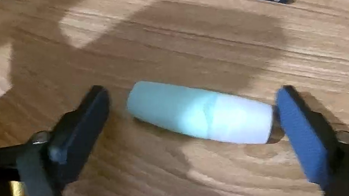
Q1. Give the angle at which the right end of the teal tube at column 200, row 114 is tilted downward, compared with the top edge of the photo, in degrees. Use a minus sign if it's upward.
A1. 12

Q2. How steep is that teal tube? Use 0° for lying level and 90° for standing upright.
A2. 1 degree.

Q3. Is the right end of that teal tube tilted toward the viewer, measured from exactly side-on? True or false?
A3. True.

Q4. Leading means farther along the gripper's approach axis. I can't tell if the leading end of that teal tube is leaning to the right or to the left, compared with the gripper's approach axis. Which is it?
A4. To the left.

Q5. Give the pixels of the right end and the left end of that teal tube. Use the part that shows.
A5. column 273, row 127 and column 127, row 96

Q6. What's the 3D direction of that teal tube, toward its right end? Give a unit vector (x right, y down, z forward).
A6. [0.94, 0.21, -0.28]

